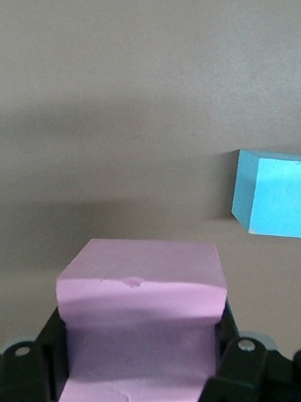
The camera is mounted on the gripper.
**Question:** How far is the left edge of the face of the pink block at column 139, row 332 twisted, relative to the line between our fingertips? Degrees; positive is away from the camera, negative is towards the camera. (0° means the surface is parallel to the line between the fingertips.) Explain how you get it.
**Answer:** Normal (right, down, forward): [-0.05, 0.18, -0.98]
Line between the fingertips: [1.00, -0.01, -0.04]
Result: 1

